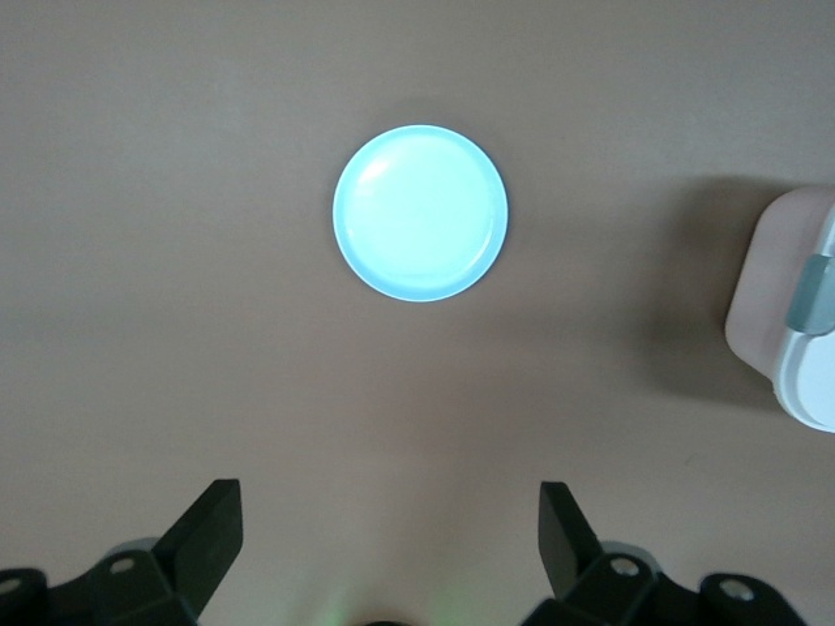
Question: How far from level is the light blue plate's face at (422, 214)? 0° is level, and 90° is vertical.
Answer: 0 degrees

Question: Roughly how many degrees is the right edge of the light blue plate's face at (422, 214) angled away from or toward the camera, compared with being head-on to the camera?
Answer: Toward the camera by 1 degree

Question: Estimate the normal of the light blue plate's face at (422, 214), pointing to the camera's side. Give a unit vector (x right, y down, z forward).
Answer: (-0.03, 0.24, -0.97)

